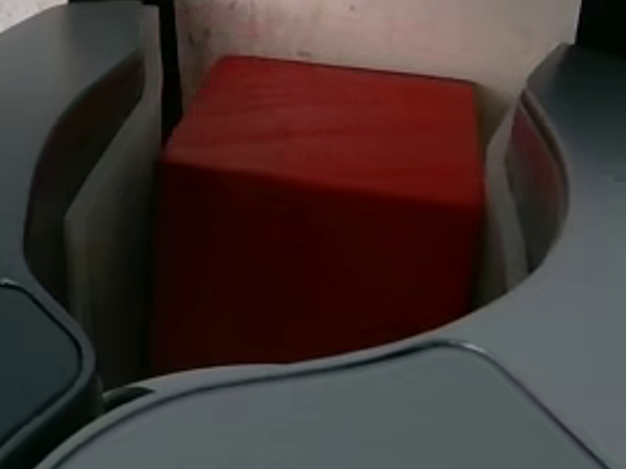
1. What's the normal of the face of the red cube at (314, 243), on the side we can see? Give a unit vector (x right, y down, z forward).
[-0.12, 0.37, -0.92]
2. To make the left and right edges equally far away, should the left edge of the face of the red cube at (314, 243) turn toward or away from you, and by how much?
turn it 7° toward me
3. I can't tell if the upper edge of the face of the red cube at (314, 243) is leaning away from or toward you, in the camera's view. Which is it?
toward
